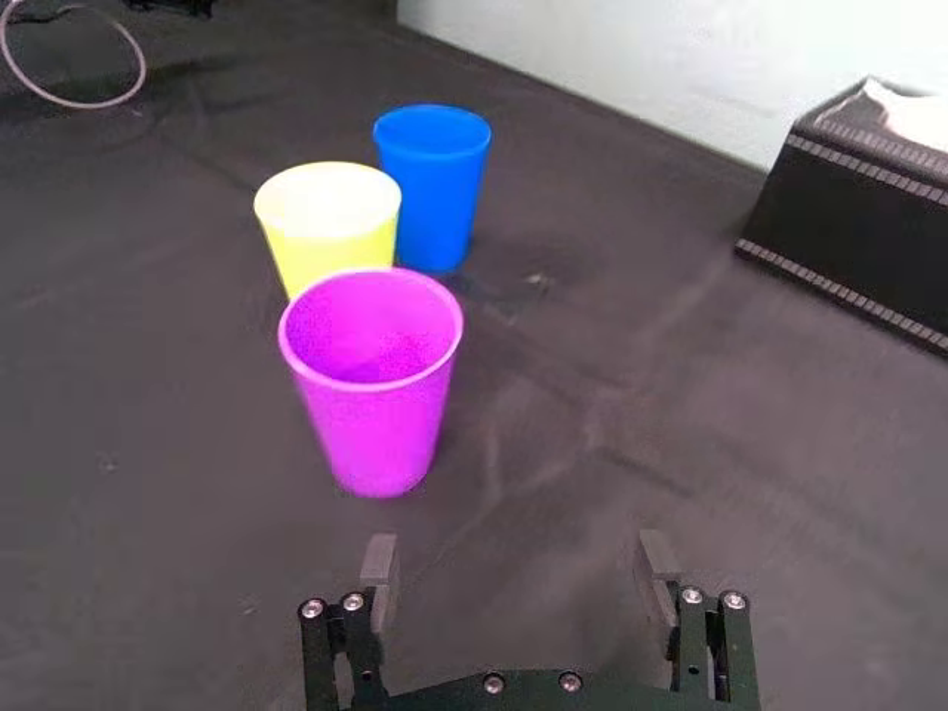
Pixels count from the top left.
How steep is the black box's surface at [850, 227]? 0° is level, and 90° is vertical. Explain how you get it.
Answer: Normal (right, down, forward): [-0.70, 0.47, -0.54]
Up: [0.07, -0.70, -0.71]
Result: 90°
